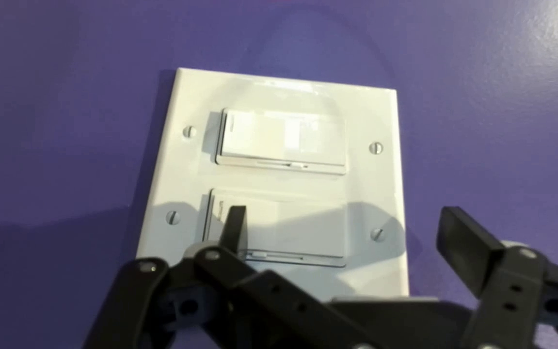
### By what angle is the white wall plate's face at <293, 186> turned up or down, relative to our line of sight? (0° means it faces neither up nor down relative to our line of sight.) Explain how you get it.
Normal (right, down, forward): x=0.04, y=-0.38, z=-0.92
Result: 20° up

